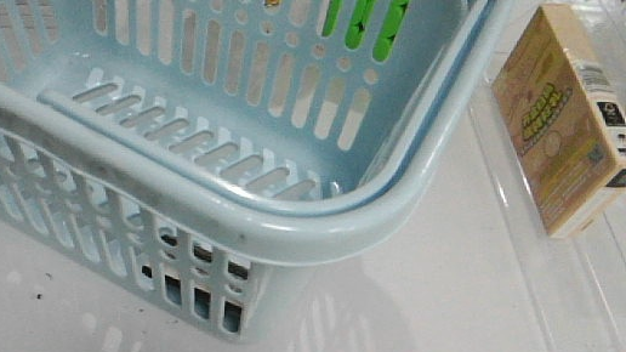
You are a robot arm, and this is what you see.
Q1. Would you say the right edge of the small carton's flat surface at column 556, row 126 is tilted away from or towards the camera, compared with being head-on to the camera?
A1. Towards the camera.

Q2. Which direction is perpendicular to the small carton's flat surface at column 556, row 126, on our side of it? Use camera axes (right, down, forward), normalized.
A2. (-0.97, -0.02, -0.25)

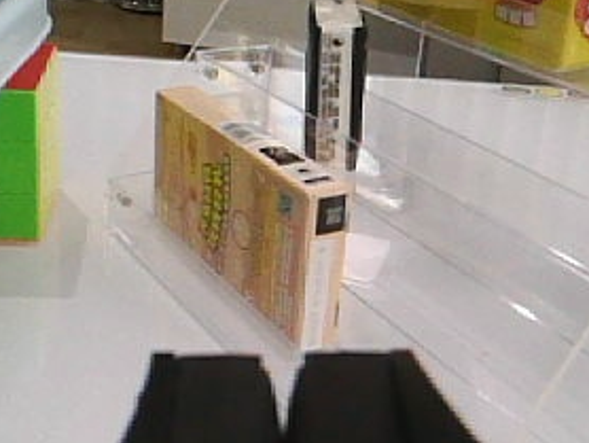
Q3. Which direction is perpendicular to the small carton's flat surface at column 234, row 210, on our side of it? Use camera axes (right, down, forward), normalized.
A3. (-0.84, 0.17, -0.52)

